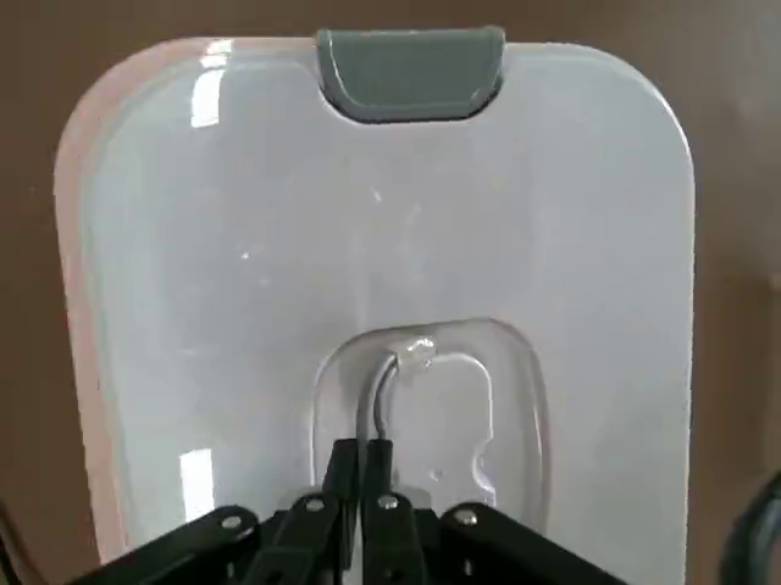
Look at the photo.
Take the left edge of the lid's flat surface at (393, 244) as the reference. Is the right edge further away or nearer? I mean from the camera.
further away
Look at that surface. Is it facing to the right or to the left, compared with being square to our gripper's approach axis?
to the right
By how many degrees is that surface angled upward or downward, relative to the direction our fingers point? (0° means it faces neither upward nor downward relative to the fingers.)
0 deg
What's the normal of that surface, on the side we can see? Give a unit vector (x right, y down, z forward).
[0.20, 0.11, -0.97]
